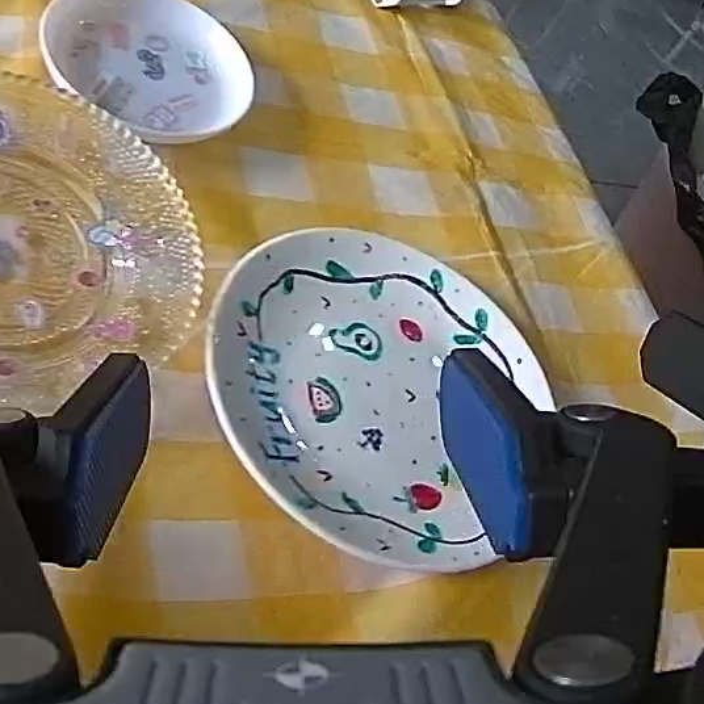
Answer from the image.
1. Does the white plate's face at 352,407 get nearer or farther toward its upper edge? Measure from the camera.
farther
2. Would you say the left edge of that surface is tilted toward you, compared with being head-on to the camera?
yes
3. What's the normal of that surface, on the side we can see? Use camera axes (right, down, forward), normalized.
[0.46, -0.51, -0.72]
